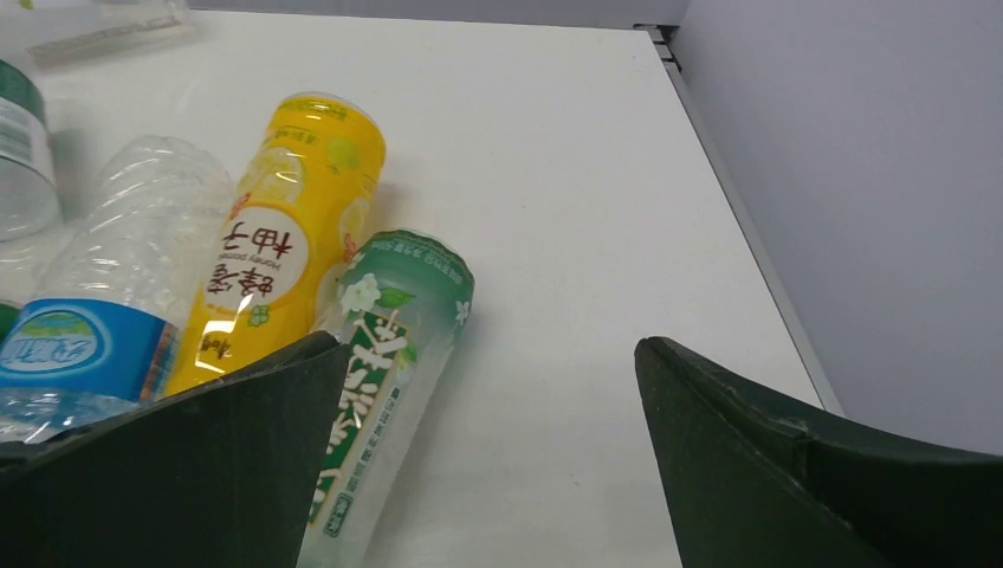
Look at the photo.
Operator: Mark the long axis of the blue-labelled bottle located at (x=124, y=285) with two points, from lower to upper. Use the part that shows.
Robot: (x=50, y=447) and (x=188, y=144)
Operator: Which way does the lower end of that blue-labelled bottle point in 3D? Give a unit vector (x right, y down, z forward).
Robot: (0.15, 0.75, -0.65)
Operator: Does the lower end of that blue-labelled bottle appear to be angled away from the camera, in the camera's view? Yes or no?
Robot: No
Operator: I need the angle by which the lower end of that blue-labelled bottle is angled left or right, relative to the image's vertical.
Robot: 24° left
